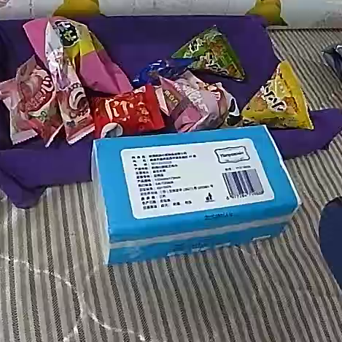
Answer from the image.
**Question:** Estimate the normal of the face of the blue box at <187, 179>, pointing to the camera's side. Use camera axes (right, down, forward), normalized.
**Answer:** [0.16, -0.57, -0.81]

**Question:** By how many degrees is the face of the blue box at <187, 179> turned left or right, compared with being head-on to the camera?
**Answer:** Right by 13°.

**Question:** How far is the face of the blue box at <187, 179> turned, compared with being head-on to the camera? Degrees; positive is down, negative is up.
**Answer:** -35

